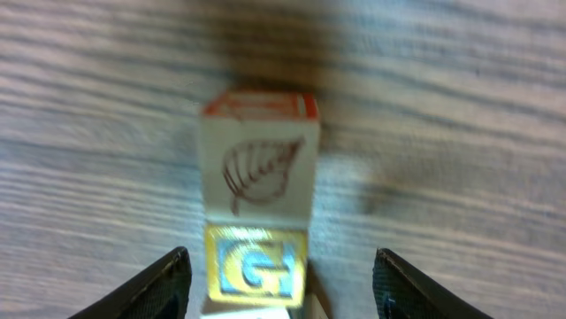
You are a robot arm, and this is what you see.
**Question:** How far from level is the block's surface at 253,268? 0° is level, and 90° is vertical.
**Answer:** 3°

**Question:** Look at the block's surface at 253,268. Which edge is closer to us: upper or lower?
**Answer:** Upper

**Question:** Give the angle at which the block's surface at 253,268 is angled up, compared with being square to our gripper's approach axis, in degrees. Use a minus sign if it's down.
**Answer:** 3

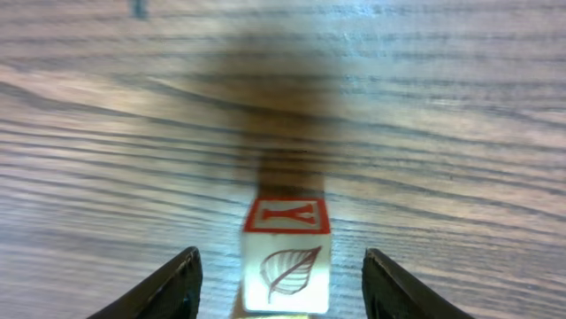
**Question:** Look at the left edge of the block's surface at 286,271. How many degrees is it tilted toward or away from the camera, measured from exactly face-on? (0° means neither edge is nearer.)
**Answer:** Away by 3°

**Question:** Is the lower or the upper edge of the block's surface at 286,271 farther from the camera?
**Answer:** Lower

